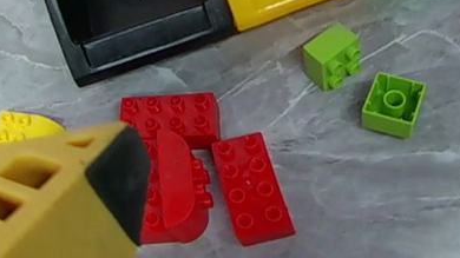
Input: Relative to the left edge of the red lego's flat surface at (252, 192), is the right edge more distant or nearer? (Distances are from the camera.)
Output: nearer
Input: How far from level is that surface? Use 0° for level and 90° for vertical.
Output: 1°
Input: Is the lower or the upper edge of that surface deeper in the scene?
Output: upper
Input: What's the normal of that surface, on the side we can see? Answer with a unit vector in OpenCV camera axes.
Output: x=-0.20, y=-0.48, z=-0.85
